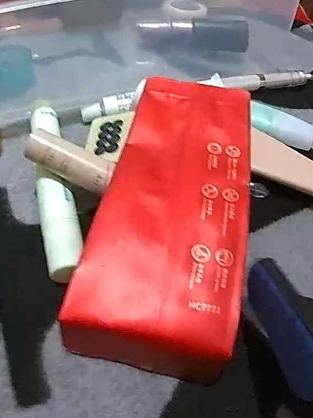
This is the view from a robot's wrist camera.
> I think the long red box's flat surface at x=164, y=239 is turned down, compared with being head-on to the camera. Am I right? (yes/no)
No
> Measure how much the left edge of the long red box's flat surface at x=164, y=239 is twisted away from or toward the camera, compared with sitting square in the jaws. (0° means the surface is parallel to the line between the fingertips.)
2° away from the camera
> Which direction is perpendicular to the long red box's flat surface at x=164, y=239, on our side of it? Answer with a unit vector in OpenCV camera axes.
x=0.07, y=-0.51, z=-0.85
